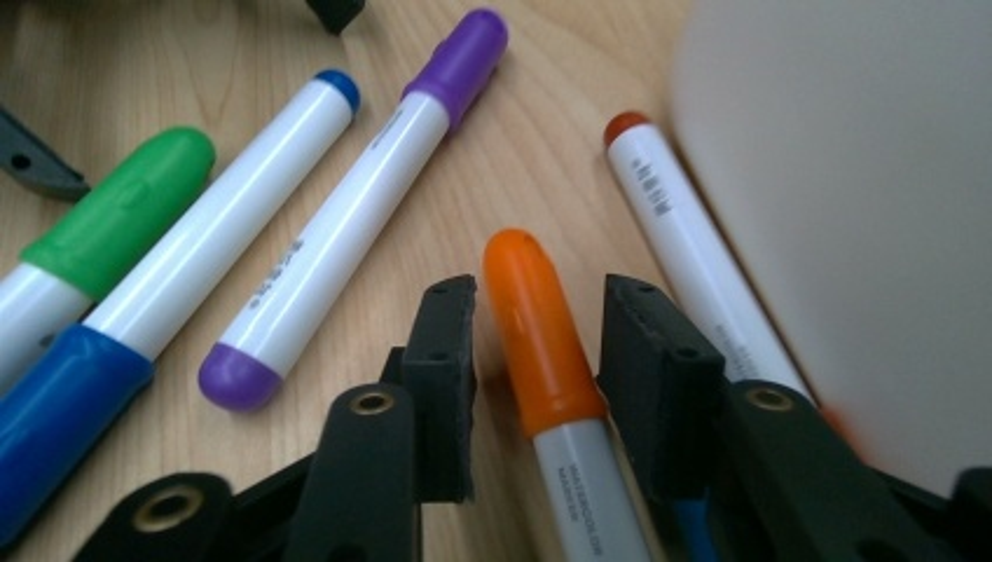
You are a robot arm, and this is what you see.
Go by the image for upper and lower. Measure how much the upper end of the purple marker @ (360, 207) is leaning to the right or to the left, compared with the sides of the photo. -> 35° to the right
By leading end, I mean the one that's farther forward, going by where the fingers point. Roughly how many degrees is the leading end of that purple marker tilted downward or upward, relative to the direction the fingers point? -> 41° upward
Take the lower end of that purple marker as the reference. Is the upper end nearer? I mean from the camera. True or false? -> false
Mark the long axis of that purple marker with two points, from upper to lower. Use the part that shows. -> (496, 15) and (222, 405)
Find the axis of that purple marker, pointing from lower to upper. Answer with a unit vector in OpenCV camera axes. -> [0.38, -0.79, 0.47]
